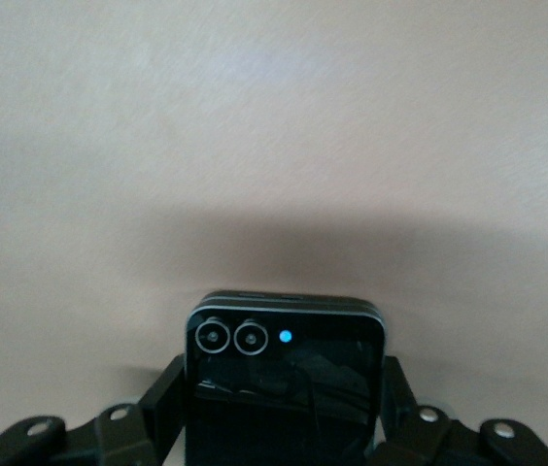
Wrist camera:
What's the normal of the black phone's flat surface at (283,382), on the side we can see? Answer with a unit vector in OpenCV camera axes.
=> (-0.04, 0.15, -0.99)
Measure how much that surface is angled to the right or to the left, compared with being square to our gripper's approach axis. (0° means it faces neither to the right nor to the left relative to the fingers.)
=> right by 3 degrees
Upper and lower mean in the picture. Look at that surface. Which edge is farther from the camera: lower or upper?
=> lower
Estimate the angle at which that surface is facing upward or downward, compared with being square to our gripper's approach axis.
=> down by 2 degrees
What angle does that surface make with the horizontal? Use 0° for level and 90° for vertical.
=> 1 degree
